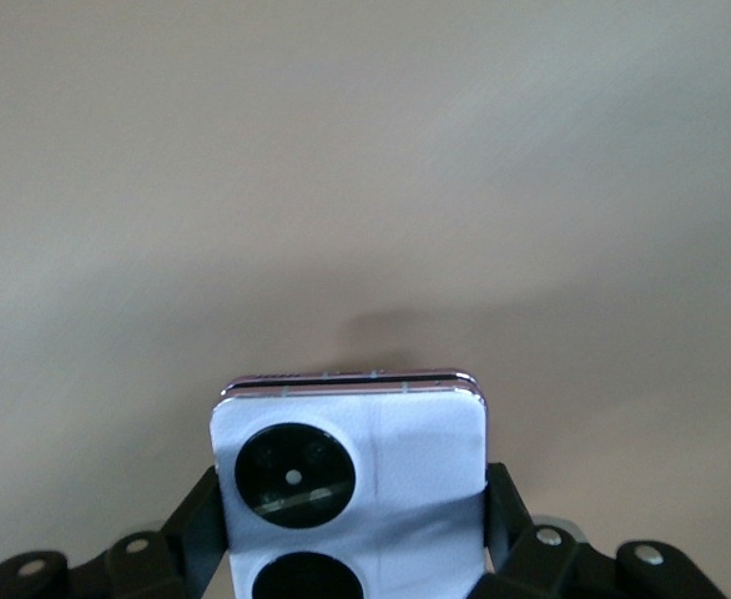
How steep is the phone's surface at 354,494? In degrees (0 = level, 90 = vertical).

2 deg

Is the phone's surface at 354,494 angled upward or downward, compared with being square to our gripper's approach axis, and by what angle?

Down by 5 deg

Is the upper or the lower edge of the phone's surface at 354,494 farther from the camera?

Lower

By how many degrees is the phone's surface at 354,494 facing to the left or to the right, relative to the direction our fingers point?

Right by 2 deg

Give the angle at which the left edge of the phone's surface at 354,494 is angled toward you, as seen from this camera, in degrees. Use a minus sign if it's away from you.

-1

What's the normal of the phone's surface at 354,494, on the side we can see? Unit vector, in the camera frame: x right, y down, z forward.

(-0.01, 0.19, -0.98)

